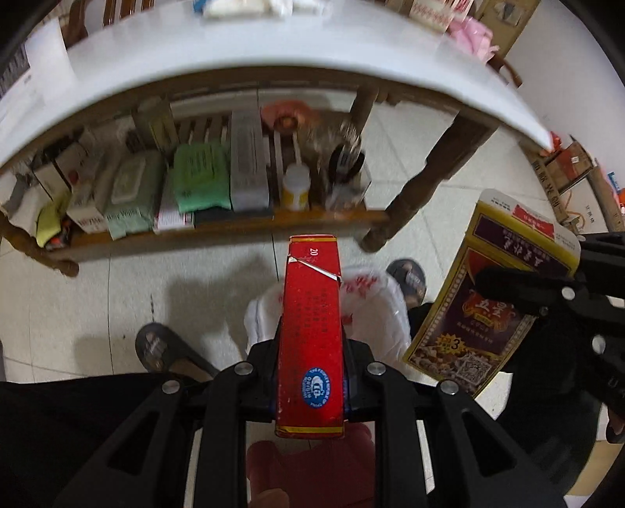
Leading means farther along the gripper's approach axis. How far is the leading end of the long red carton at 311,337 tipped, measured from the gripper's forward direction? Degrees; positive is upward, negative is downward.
38
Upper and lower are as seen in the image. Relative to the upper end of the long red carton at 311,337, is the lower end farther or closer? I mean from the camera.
closer
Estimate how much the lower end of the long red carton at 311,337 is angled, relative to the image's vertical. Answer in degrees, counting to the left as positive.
0
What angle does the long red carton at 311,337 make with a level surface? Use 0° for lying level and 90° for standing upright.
18°
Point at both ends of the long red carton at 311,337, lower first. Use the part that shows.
311,438 and 312,235
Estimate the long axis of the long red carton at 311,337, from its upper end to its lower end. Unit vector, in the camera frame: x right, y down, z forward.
(0.00, 0.78, -0.63)
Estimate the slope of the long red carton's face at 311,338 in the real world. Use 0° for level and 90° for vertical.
20°
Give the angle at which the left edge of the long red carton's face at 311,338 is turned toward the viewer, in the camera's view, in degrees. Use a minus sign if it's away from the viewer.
1
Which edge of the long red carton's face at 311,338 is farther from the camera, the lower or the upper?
upper
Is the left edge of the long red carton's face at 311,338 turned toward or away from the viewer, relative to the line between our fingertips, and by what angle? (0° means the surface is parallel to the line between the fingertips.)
0°
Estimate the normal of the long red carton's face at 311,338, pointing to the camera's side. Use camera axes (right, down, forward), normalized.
(0.02, -0.63, -0.78)
